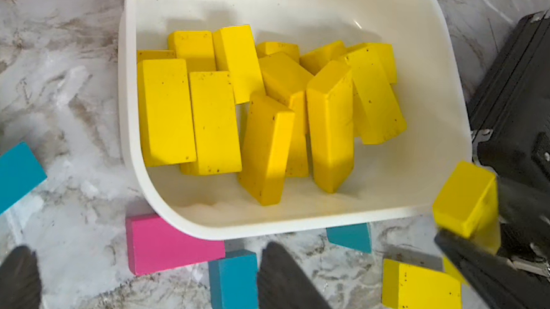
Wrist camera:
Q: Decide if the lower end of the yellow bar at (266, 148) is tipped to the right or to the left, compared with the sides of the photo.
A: left
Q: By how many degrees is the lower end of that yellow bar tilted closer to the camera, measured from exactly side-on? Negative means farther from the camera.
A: -20
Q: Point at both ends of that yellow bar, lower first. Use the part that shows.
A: (258, 203) and (274, 95)
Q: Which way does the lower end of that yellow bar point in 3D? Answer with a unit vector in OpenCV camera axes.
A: x=-0.18, y=0.92, z=0.35
